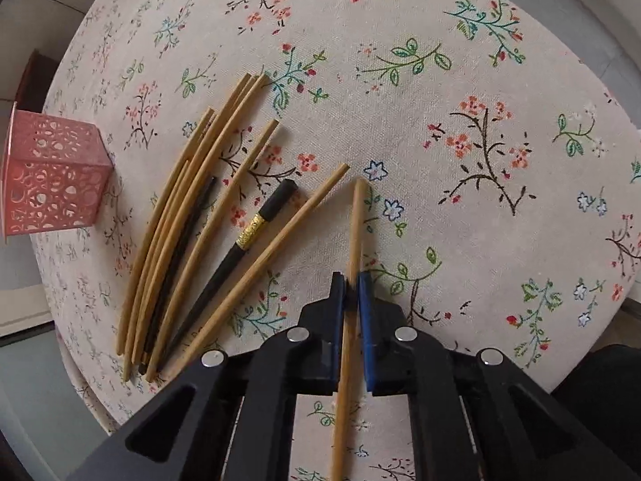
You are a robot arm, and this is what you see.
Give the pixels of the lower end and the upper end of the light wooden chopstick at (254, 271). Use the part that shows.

(171, 380) and (346, 164)

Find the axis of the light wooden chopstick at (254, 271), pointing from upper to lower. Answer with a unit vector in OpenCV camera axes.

[-0.64, 0.71, 0.30]

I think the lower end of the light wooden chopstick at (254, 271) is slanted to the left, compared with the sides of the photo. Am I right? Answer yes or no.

Yes

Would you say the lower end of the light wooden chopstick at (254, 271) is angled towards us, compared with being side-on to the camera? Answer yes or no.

No

